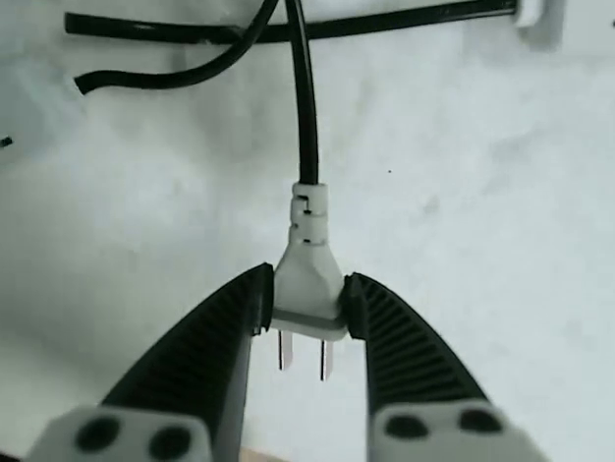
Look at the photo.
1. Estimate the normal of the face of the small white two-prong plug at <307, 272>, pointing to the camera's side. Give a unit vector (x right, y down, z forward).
x=-0.21, y=0.29, z=-0.93
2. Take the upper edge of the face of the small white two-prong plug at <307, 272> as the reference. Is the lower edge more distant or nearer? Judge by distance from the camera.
More distant
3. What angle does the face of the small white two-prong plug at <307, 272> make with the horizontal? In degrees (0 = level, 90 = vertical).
13°
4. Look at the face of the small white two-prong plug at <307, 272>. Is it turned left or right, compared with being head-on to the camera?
Left
